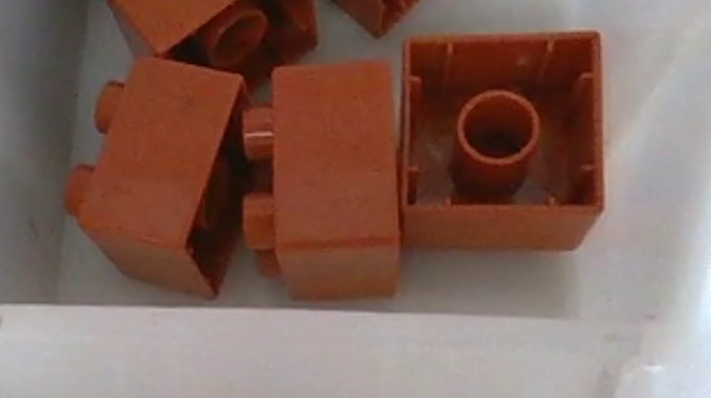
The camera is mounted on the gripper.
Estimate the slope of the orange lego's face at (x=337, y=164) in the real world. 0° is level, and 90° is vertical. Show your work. Normal (right, down, forward): x=-0.02, y=-0.34, z=-0.94
Up: x=-0.03, y=-0.36, z=-0.93
Result: 1 degree
